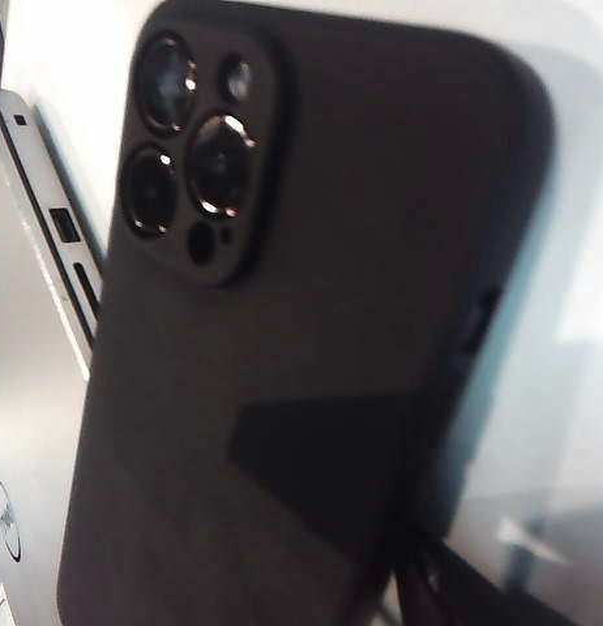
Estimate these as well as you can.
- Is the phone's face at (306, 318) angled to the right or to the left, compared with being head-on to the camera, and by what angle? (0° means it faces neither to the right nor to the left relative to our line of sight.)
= 38° left
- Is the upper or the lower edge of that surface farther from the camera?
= lower
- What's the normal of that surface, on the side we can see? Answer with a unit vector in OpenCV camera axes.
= [-0.62, 0.15, -0.77]
